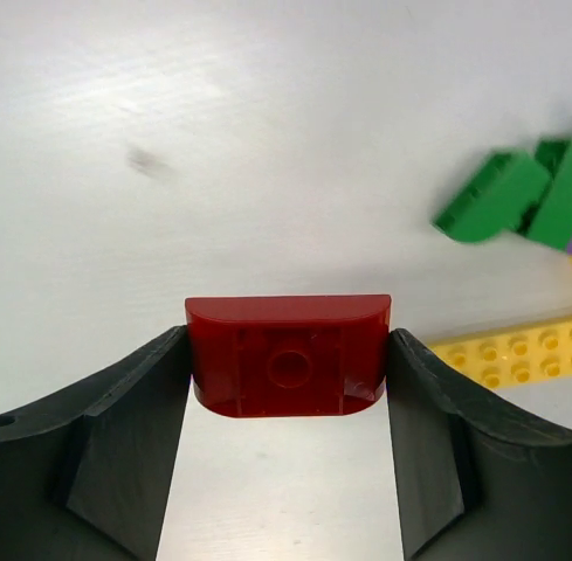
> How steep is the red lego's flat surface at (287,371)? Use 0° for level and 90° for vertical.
7°
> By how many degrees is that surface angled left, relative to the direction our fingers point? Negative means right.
-1
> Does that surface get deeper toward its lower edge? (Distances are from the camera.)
yep
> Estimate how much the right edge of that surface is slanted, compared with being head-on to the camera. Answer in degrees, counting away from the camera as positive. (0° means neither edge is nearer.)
-1
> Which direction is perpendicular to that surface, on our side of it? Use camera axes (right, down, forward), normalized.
(-0.01, 0.38, -0.93)
